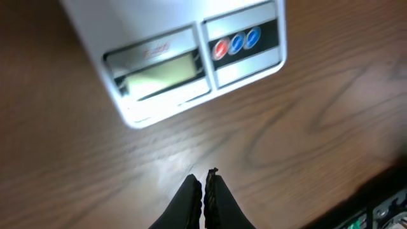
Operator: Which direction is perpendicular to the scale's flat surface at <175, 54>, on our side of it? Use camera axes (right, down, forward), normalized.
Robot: [0.36, 0.38, -0.85]
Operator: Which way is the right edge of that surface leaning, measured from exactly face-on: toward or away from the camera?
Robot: away from the camera
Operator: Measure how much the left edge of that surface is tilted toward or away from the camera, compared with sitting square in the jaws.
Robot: toward the camera by 22 degrees
